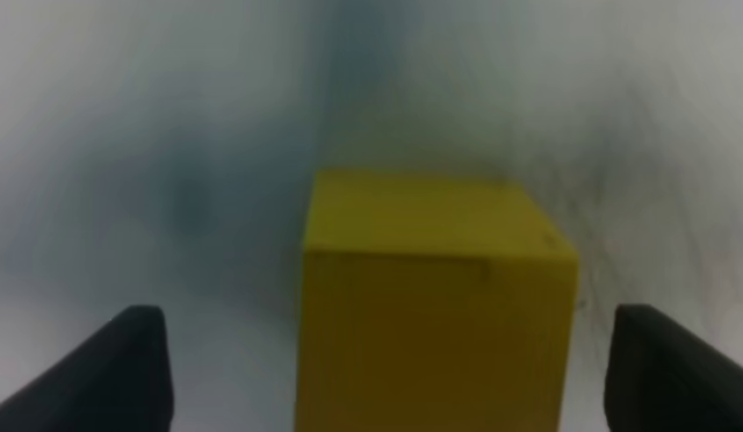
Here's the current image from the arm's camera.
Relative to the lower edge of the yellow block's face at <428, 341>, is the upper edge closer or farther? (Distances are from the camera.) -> Closer
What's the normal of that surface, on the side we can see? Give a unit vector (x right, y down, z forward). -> [0.05, 0.27, -0.96]
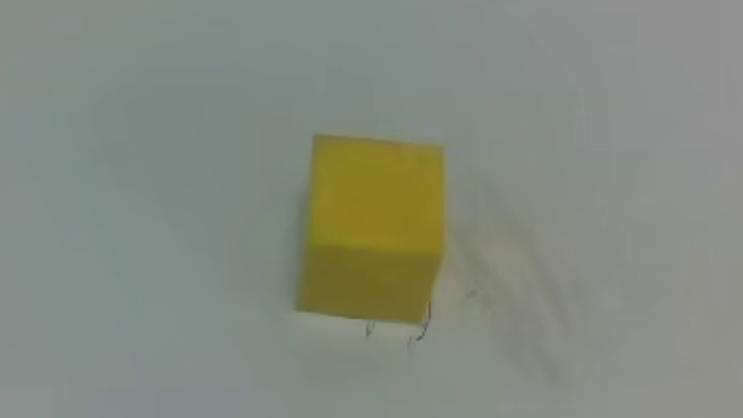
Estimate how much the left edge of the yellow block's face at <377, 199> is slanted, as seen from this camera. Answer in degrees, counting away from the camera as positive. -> -7
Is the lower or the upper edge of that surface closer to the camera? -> The lower edge
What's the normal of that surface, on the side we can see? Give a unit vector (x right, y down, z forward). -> [0.10, -0.45, -0.89]
